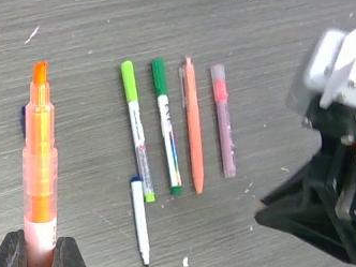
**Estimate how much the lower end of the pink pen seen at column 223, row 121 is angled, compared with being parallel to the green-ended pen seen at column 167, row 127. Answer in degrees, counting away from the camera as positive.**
-3

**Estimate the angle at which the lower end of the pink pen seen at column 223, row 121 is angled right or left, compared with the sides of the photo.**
7 degrees right

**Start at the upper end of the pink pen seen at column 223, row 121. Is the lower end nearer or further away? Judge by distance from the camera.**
nearer

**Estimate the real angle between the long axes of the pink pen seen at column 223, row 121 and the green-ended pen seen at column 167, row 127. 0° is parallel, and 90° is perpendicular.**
4 degrees

